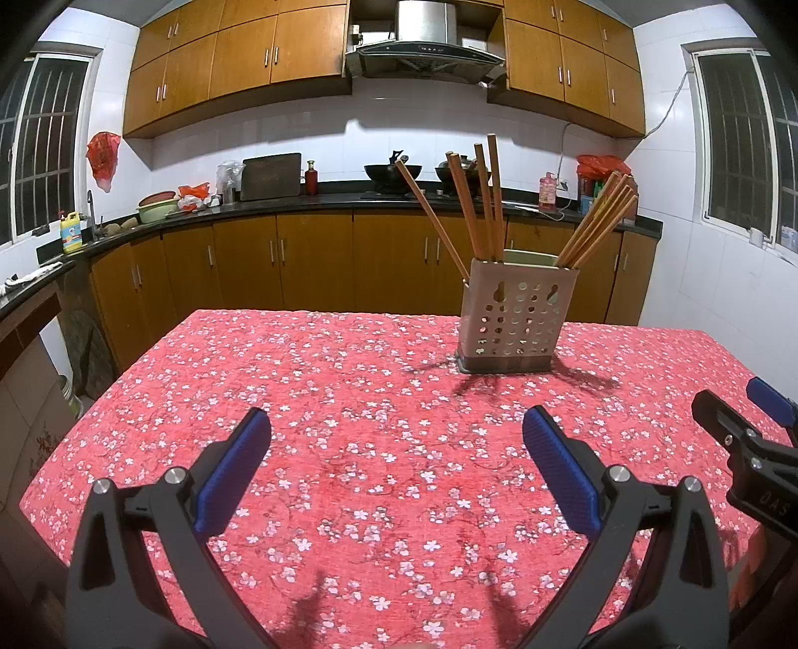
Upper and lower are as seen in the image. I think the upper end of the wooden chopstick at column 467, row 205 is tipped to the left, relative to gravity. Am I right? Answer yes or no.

yes

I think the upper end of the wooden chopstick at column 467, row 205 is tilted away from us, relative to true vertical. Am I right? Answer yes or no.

no

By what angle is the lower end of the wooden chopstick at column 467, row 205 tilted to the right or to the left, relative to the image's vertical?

right by 16 degrees

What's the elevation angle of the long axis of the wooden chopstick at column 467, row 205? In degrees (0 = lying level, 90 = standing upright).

58 degrees

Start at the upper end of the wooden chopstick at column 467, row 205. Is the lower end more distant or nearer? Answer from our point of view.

more distant

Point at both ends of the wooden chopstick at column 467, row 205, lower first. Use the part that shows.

column 481, row 260 and column 450, row 151

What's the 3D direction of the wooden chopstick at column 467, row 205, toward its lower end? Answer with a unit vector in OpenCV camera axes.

x=0.35, y=0.61, z=0.71

